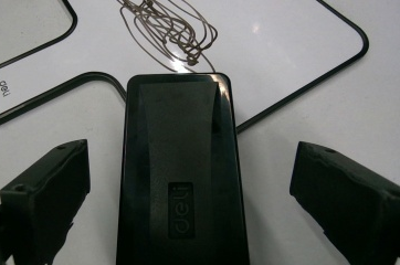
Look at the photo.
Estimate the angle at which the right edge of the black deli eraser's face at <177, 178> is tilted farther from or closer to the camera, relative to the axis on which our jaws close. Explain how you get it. Normal (right, down, forward): (0.08, -0.38, -0.92)
Line between the fingertips: (0.99, 0.01, 0.15)
Result: Closer by 3 deg
